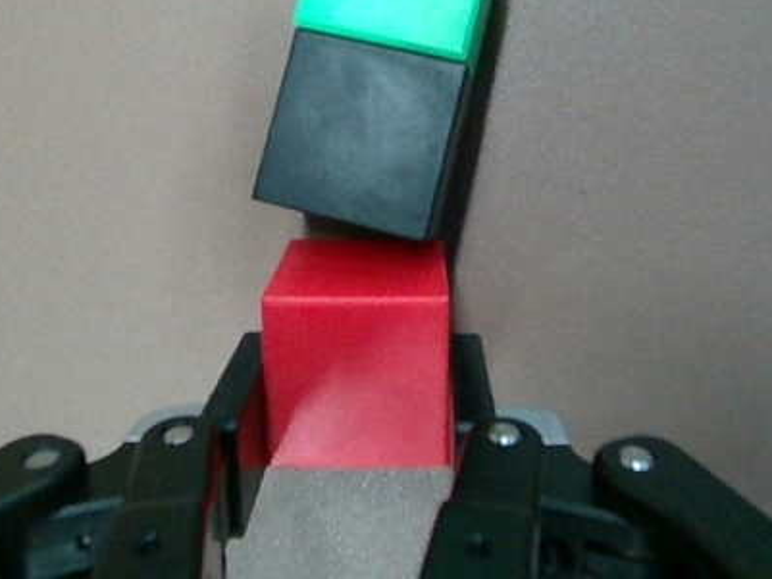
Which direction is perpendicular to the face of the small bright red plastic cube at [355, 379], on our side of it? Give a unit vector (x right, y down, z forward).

(-0.04, 0.33, -0.94)

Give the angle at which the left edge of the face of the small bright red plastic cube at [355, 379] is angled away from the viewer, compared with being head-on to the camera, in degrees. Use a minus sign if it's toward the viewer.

5

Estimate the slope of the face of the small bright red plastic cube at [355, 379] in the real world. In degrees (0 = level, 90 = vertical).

13°.

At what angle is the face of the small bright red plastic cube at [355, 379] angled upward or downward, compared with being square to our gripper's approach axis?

Down by 2°.

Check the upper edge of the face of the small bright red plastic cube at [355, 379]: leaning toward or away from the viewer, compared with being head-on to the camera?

Toward.

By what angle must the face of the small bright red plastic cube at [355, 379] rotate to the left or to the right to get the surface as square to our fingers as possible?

Turn it right by 1°.

